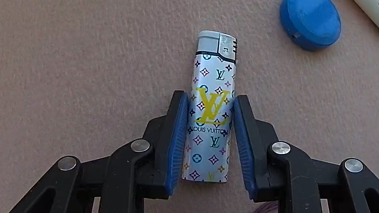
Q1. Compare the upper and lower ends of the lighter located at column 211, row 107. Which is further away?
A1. Upper

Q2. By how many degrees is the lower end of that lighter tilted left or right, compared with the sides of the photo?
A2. 5 deg left

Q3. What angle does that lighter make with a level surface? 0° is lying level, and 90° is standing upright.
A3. 0 deg

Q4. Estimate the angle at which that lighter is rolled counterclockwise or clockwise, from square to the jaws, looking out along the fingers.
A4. 7 deg clockwise

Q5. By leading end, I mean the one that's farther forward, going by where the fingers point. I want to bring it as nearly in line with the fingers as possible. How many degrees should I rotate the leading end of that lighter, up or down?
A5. Turn it 48 deg down

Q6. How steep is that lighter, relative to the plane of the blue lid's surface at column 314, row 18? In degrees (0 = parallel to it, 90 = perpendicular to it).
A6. 1 deg

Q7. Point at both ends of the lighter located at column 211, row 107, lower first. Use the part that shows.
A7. column 204, row 182 and column 218, row 31

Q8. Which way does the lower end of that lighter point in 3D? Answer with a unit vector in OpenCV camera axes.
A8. (-0.12, 0.98, -0.17)

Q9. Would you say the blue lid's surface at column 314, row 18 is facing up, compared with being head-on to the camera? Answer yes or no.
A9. Yes

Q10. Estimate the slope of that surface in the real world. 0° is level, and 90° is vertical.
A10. 1 deg

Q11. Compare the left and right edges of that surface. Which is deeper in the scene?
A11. Right

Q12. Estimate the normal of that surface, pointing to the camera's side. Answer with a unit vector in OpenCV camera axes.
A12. (0.16, -0.12, -0.98)

